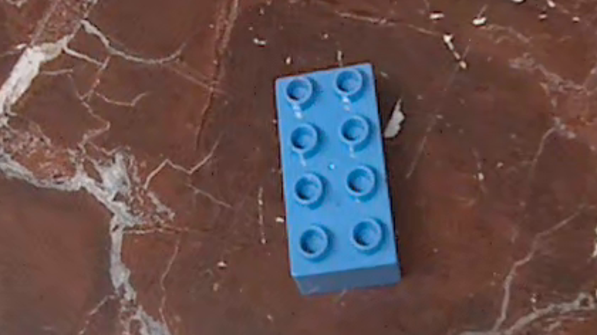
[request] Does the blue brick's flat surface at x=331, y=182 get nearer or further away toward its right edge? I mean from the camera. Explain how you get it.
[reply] Normal (right, down, forward): [-0.16, -0.38, -0.91]
Result: nearer
